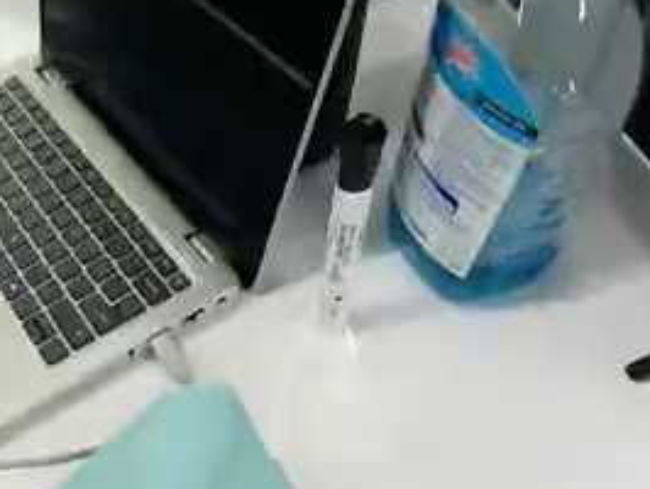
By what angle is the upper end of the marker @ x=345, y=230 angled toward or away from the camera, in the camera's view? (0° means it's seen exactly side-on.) toward by 42 degrees
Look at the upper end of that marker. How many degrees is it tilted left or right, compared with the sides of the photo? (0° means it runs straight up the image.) right by 10 degrees
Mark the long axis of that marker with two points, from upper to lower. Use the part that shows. x=366, y=116 and x=327, y=329
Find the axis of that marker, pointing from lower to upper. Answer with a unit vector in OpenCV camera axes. [0.07, -0.74, -0.67]
